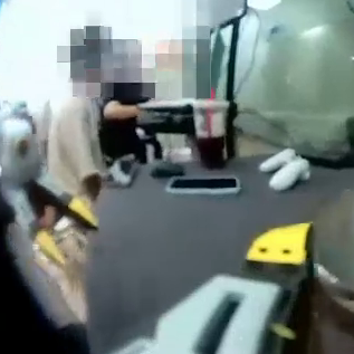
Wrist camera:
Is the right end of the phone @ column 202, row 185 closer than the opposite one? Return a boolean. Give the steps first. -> Ends: right column 240, row 185; left column 165, row 184
Axis, left to right (right, down, forward): x=0.95, y=0.00, z=-0.31
Result: true
